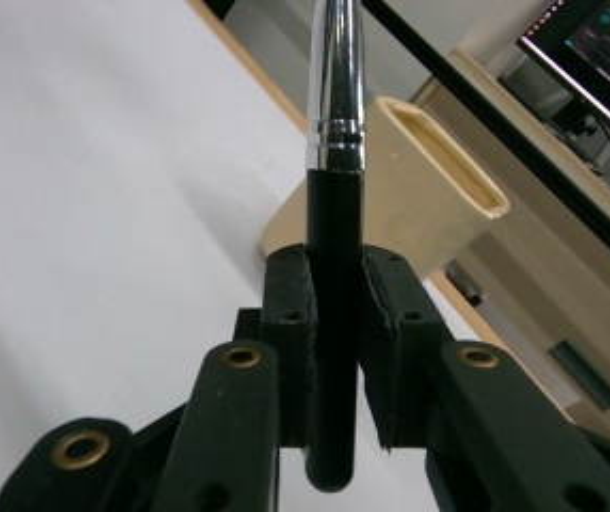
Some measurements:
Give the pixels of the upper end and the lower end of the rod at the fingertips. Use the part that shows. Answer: (339, 0) and (332, 492)
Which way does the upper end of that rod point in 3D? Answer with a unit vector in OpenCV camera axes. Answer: x=0.01, y=-1.00, z=-0.04
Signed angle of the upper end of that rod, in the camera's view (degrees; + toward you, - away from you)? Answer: 1
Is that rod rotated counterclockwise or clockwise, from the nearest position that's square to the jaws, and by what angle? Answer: 0°
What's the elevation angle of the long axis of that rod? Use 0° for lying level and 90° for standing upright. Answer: 41°
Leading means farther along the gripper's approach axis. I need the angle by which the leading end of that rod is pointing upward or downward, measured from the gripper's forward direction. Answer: 74° upward
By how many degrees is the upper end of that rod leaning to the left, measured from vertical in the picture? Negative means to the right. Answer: -1
